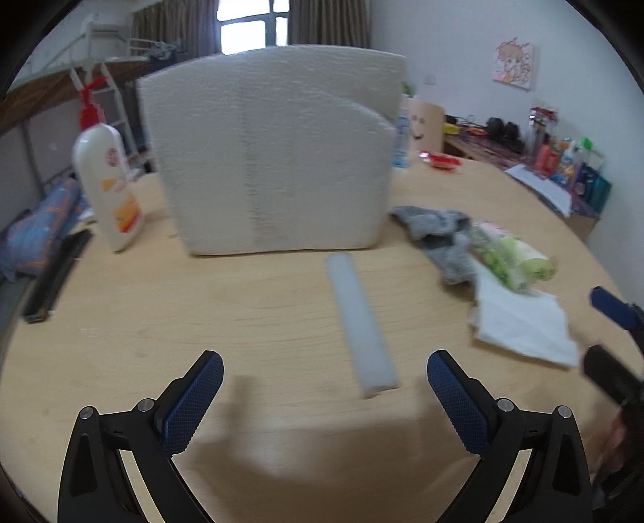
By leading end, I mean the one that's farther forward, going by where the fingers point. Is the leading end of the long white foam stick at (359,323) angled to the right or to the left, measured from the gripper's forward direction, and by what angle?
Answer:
13 degrees to the left
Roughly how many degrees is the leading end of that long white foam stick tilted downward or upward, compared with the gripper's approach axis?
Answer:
31 degrees upward
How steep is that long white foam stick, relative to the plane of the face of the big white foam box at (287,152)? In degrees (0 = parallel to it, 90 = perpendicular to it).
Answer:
83 degrees
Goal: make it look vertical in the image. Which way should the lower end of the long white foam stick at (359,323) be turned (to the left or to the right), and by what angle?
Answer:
Turn it 19 degrees to the left
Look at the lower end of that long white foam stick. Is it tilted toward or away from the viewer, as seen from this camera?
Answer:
Toward the viewer
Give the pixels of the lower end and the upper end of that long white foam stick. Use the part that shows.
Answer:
(383,393) and (334,252)
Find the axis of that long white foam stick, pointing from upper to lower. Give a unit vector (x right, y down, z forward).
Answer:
x=0.20, y=0.66, z=-0.72
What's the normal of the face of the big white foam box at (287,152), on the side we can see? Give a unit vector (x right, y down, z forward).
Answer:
x=0.08, y=0.68, z=-0.73
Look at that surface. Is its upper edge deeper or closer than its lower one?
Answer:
Closer
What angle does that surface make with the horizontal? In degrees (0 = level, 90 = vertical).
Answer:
89 degrees
